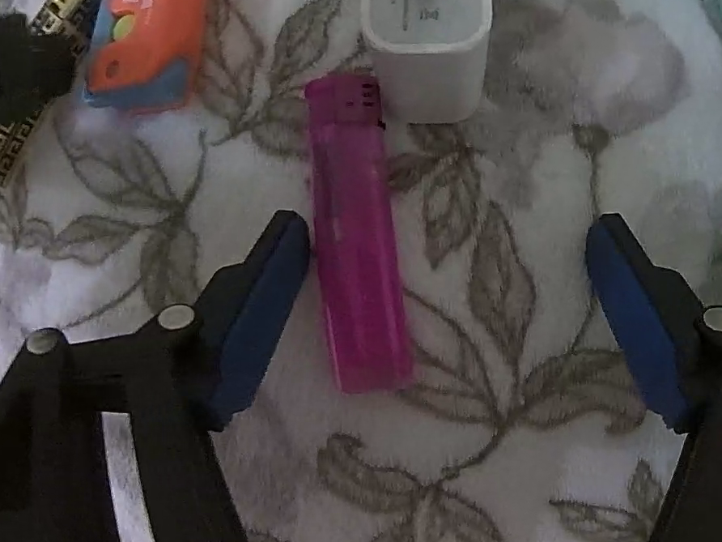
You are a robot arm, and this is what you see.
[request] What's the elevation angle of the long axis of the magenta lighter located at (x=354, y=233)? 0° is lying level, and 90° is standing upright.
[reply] 0 degrees
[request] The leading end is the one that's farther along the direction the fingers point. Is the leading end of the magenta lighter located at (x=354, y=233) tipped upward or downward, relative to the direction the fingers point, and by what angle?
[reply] 51 degrees up
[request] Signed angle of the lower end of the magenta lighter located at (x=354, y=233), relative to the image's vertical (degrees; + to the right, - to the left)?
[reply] 5
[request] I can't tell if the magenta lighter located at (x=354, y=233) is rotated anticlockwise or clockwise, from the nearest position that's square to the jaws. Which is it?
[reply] Anticlockwise
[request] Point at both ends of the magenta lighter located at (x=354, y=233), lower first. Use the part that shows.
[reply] (x=371, y=392) and (x=343, y=72)
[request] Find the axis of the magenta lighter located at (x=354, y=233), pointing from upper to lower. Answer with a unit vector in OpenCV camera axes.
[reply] (0.08, 0.99, -0.06)
